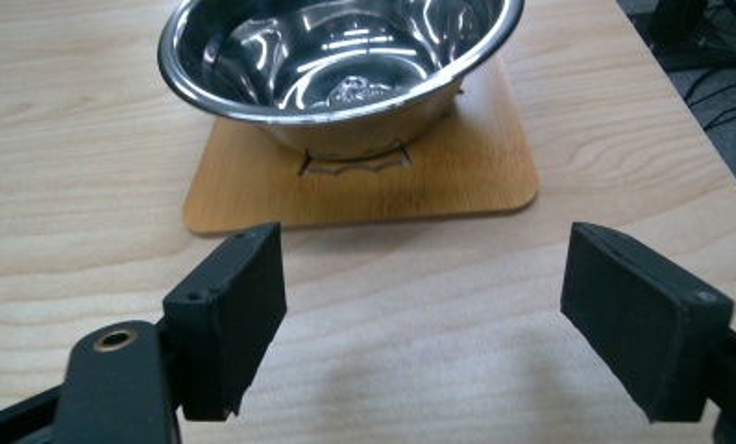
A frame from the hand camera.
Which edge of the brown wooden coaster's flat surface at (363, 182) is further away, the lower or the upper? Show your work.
Normal (right, down, forward): [-0.17, -0.57, -0.81]
Result: the upper edge
